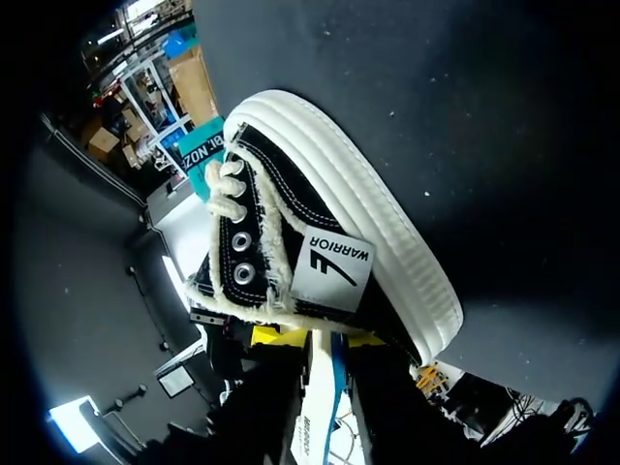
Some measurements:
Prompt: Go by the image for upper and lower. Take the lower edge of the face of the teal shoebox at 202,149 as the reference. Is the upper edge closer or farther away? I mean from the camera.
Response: Farther away

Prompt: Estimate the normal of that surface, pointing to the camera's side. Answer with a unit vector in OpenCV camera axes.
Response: [0.05, -0.28, -0.96]

